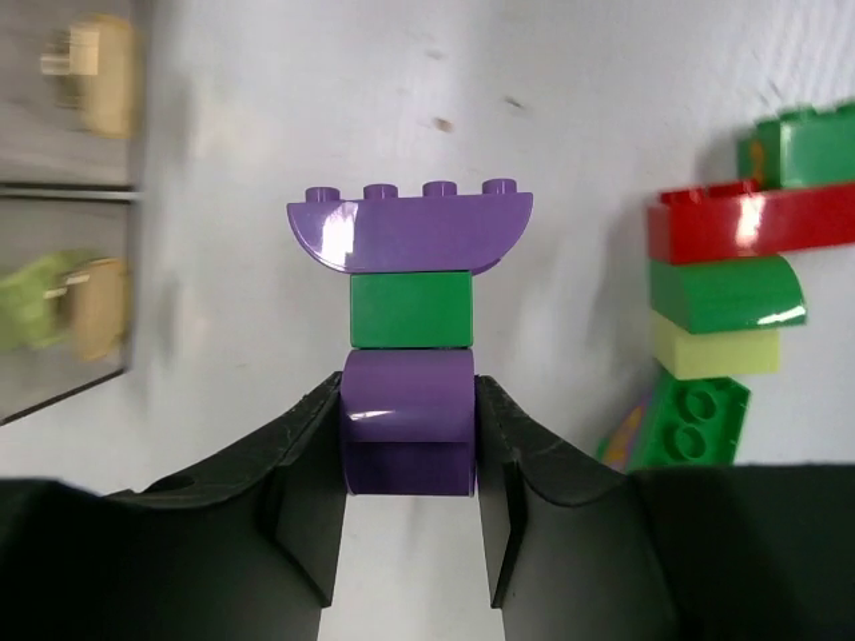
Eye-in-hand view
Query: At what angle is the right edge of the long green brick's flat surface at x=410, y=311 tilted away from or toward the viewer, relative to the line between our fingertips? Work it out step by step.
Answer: Normal (right, down, forward): (-0.08, -0.01, -1.00)
Line between the fingertips: (1.00, -0.01, -0.01)
Result: Toward the viewer by 4 degrees.
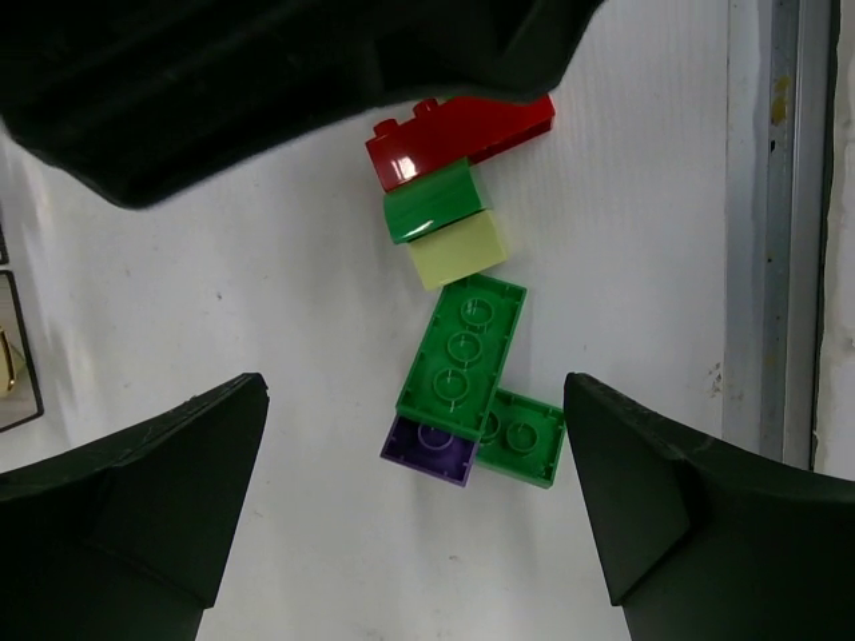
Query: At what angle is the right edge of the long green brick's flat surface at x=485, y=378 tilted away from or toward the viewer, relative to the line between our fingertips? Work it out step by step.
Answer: Normal (right, down, forward): (-0.05, -0.37, -0.93)
Line between the fingertips: (1.00, -0.01, -0.01)
Result: Toward the viewer by 2 degrees.
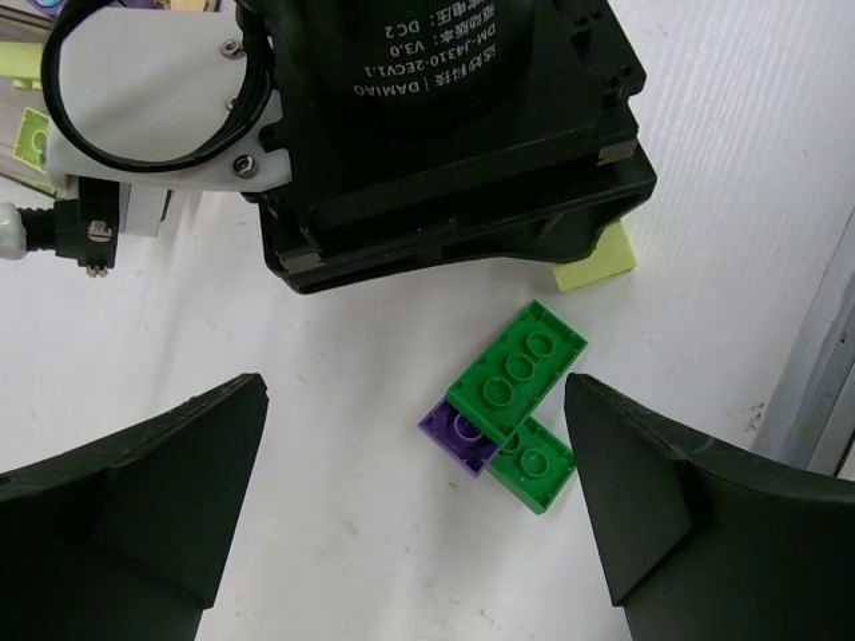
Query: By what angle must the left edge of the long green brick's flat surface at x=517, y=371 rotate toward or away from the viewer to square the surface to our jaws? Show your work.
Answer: Normal (right, down, forward): (0.13, -0.51, -0.85)
Line between the fingertips: (1.00, -0.01, -0.01)
Result: Turn it away from the viewer by 8 degrees.
